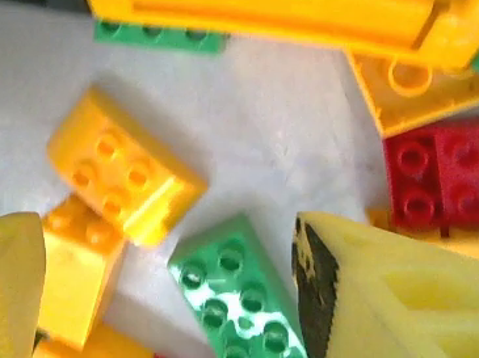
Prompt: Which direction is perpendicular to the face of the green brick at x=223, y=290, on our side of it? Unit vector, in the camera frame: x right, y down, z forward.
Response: [-0.09, 0.25, -0.96]

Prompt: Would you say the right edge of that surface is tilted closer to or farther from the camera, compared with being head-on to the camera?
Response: Closer.

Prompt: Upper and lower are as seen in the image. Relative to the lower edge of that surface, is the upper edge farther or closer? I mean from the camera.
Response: Closer.

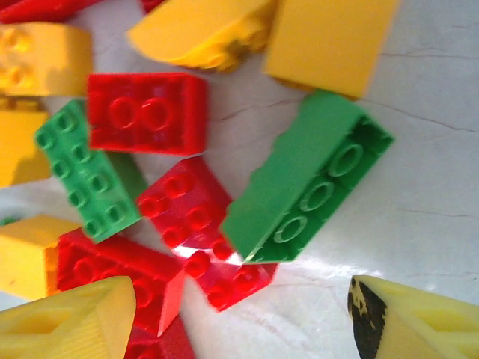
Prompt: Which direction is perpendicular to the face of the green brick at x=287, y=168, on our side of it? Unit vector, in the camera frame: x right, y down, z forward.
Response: [-0.66, -0.12, -0.74]

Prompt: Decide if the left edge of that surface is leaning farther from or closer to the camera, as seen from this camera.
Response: Farther.

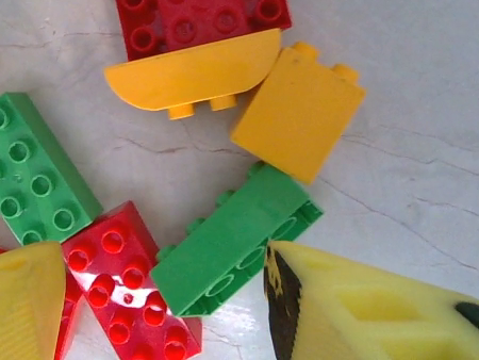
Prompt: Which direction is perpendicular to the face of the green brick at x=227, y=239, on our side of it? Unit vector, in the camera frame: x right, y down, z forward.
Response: [-0.30, -0.18, -0.94]

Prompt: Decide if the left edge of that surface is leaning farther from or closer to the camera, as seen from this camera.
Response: Farther.

